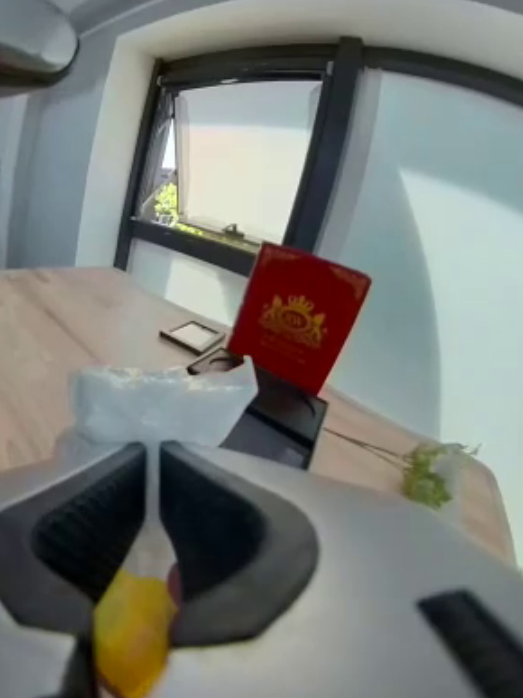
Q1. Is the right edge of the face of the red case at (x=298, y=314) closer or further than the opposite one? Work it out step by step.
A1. Normal (right, down, forward): [-0.29, 0.31, -0.91]
Result: Closer

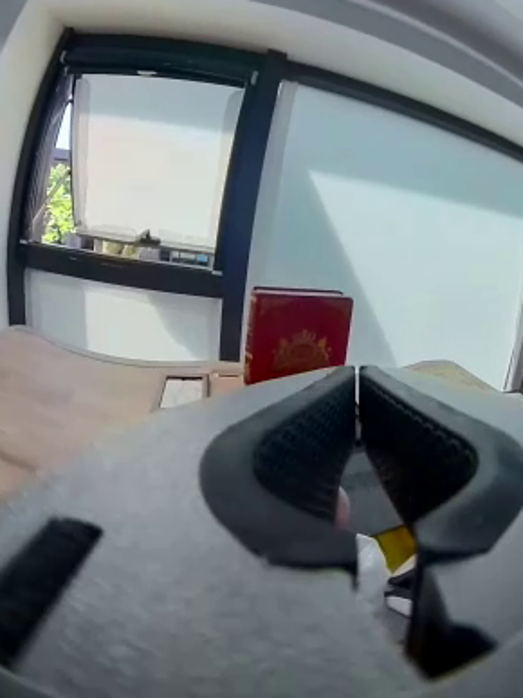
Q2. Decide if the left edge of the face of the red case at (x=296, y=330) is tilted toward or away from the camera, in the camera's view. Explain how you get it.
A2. Normal (right, down, forward): [0.10, 0.44, -0.89]
Result: Toward

